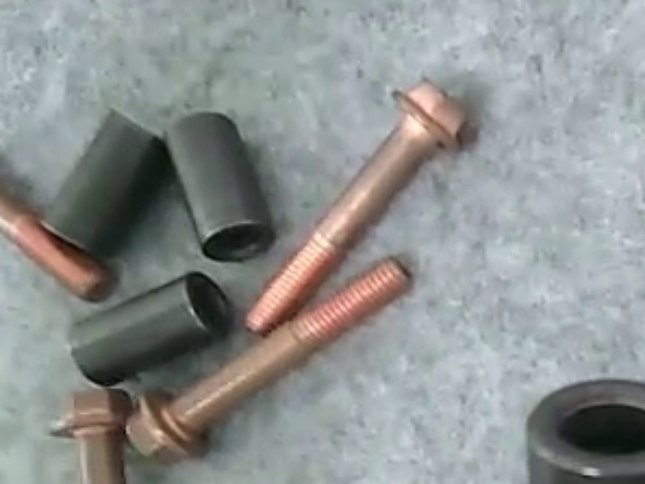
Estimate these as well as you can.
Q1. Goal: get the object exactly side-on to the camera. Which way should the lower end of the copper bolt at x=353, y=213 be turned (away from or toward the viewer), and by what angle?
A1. Turn it 7° toward the viewer

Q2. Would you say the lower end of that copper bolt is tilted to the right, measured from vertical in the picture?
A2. No

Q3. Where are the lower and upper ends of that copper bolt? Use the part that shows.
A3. x=253, y=332 and x=450, y=97

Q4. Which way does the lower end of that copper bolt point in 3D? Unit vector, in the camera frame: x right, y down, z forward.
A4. (-0.62, 0.77, 0.16)

